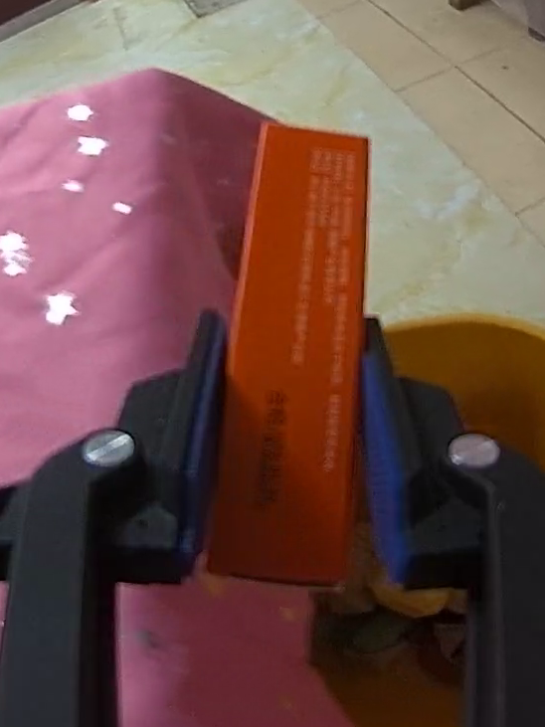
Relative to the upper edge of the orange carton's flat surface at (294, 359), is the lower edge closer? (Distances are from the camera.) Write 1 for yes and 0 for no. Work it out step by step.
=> Normal (right, down, forward): (0.10, -0.26, -0.96)
Result: 1
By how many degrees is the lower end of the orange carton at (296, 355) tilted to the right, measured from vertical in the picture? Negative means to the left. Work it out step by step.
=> Ends: lower (280, 582); upper (310, 126)
Result: -4
